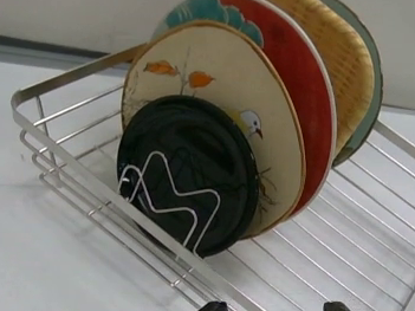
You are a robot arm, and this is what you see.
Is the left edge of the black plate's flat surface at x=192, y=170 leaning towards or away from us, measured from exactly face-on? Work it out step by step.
Normal (right, down, forward): x=-0.53, y=0.15, z=-0.84
Result: Away from us

